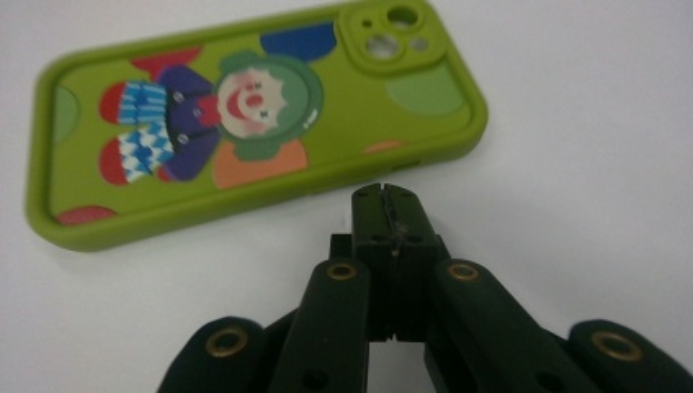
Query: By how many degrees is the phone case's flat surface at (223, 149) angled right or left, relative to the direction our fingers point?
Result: 0°
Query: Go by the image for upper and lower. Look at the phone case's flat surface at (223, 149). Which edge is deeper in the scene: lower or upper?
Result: the upper edge
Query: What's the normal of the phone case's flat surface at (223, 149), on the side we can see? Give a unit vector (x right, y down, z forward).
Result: x=0.00, y=-0.38, z=-0.93
